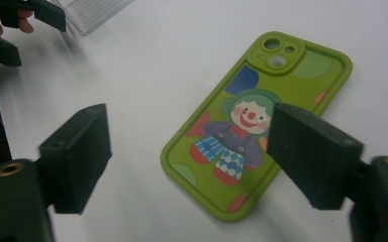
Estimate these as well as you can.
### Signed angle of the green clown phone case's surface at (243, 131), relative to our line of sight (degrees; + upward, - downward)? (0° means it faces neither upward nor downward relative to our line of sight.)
22

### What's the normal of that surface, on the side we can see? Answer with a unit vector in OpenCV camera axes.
(-0.23, -0.42, -0.88)

